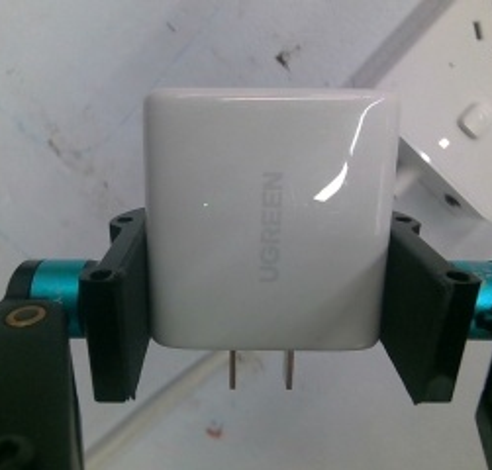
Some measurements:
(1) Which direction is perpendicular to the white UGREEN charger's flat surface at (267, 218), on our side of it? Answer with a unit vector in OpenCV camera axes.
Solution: (0.03, 0.24, -0.97)
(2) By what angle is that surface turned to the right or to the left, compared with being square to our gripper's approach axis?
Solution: left by 2 degrees
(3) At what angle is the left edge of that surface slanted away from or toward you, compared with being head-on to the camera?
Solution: toward by 5 degrees
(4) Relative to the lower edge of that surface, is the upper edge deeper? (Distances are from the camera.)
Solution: no
